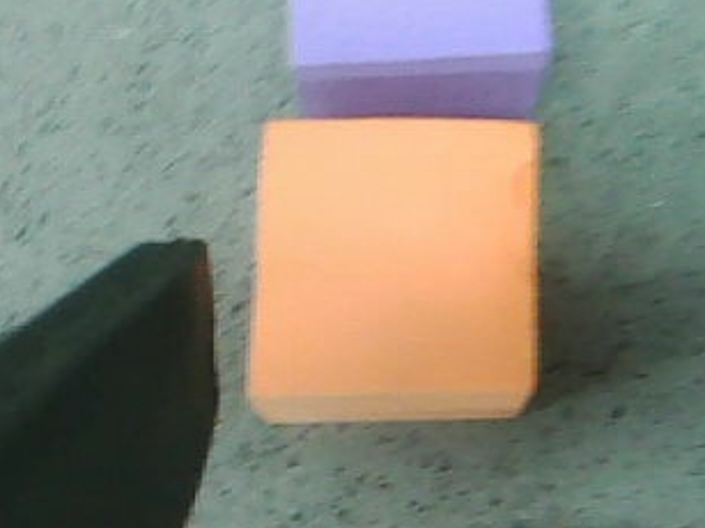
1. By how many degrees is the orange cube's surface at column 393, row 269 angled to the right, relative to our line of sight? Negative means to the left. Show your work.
Normal (right, down, forward): (-0.06, -0.21, -0.98)
Result: -2
